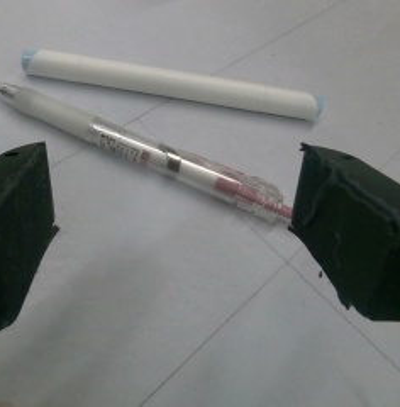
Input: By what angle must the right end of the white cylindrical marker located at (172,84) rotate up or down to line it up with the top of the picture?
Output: turn it 9 degrees up
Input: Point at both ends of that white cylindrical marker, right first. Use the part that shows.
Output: (322,108) and (22,60)
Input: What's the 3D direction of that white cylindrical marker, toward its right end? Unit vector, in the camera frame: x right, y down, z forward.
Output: x=0.98, y=0.16, z=0.13
